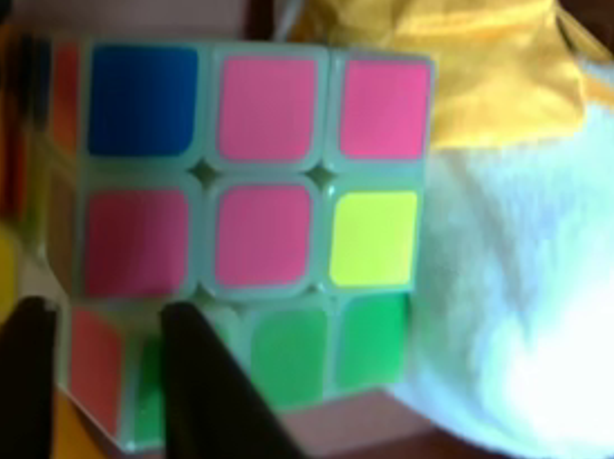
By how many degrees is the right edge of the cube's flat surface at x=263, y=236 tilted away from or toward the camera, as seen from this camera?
29° away from the camera.

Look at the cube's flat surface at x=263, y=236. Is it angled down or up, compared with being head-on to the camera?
Down.

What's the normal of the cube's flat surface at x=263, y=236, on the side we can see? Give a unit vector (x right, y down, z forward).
x=0.52, y=0.26, z=-0.81

